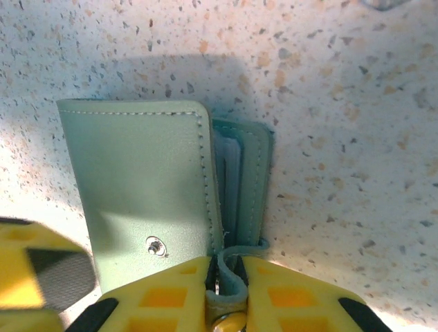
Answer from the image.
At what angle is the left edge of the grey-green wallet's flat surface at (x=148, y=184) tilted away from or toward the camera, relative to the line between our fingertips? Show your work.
Normal (right, down, forward): [-0.43, 0.33, -0.84]
Line between the fingertips: [1.00, -0.01, -0.02]
Result: away from the camera by 24 degrees
